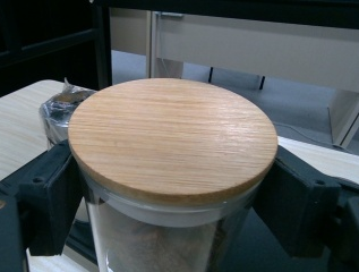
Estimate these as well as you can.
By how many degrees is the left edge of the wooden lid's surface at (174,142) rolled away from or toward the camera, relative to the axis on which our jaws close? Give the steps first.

Normal (right, down, forward): (0.12, -0.76, -0.64)
Line between the fingertips: (0.99, 0.01, 0.16)
Result: Toward by 1°.

